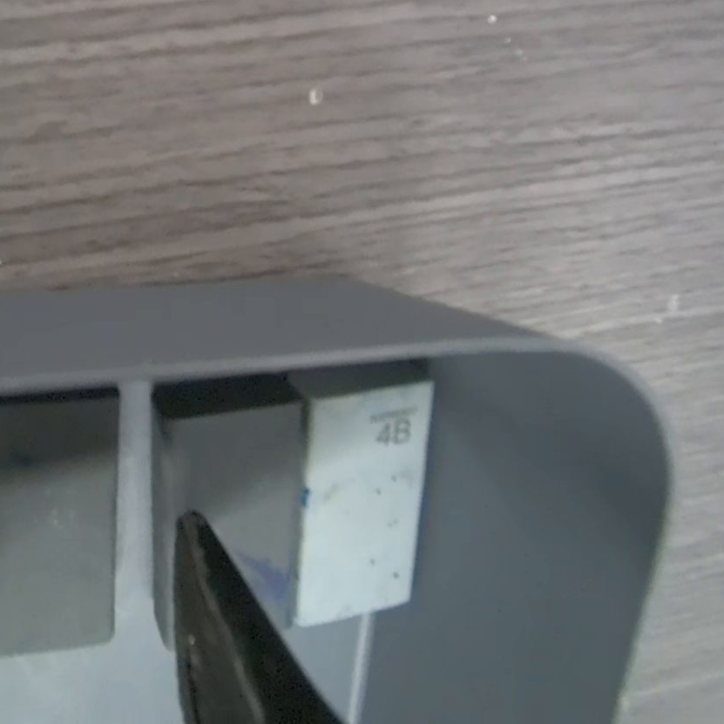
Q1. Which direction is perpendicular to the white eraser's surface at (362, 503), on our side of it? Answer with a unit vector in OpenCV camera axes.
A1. x=0.50, y=0.41, z=-0.76

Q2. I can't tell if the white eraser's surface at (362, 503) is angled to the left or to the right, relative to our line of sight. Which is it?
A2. to the right

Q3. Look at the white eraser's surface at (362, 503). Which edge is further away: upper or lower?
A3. the lower edge

